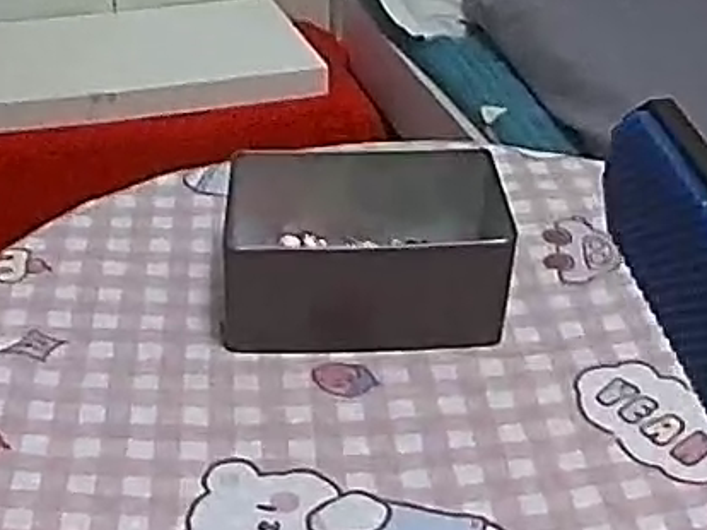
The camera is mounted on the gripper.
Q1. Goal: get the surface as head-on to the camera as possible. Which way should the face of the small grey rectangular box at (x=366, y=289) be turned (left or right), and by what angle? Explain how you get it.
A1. Normal (right, down, forward): x=0.06, y=0.58, z=-0.81
Result: Turn it 5 degrees left

